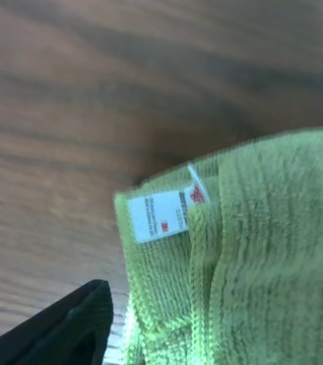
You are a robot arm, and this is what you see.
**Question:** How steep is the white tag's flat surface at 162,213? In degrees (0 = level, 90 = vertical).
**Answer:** 9 degrees

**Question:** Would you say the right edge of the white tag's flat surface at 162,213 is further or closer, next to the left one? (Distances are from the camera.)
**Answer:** Closer

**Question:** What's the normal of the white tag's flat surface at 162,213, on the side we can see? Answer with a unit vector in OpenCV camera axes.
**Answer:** x=-0.25, y=-0.10, z=-0.96

